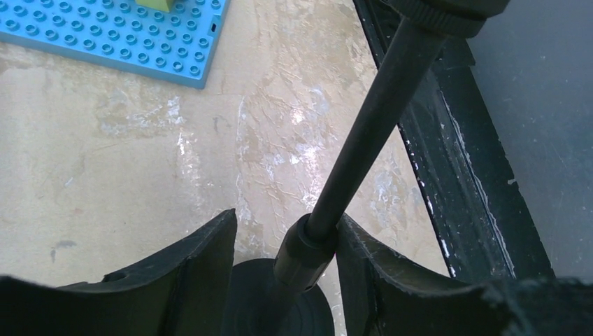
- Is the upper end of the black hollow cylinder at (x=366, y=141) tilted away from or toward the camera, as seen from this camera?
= Toward the camera.
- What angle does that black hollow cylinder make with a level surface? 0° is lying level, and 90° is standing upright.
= 57 deg.
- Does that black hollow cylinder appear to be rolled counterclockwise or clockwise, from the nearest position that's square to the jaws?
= Clockwise.
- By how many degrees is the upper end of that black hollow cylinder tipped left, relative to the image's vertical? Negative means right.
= -28
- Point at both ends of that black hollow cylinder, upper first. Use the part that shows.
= (x=426, y=27) and (x=312, y=240)
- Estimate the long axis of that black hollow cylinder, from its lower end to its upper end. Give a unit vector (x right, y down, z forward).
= [0.27, -0.72, -0.64]
